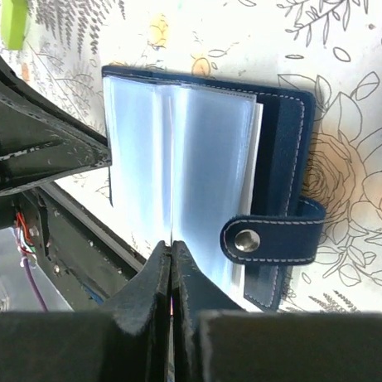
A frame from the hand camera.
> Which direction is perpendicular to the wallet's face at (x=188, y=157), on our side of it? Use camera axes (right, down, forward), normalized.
(-0.76, 0.24, -0.60)
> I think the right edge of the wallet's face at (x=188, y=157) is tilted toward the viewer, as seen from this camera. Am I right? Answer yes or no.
yes
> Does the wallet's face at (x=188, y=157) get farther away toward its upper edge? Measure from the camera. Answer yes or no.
no
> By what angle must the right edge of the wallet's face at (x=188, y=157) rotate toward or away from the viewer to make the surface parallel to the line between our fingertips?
turn it 52° away from the viewer
